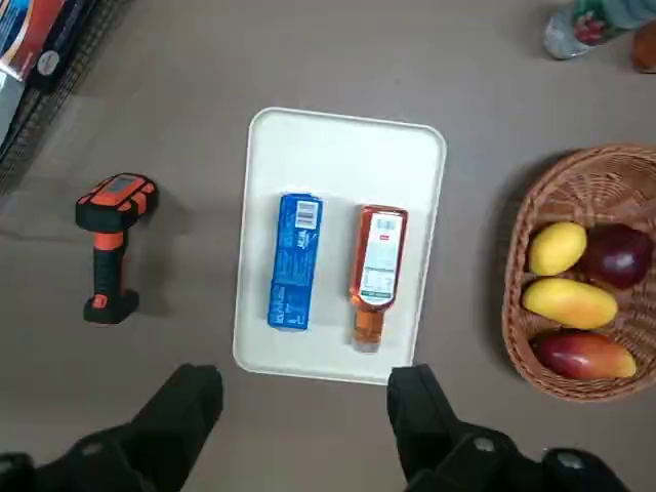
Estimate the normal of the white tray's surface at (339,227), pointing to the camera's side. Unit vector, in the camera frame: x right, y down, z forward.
x=0.00, y=0.17, z=-0.99
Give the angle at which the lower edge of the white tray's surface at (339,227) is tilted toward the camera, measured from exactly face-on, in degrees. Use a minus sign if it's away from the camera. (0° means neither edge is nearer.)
-7
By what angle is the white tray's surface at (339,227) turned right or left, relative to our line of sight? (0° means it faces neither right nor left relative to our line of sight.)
right by 2°
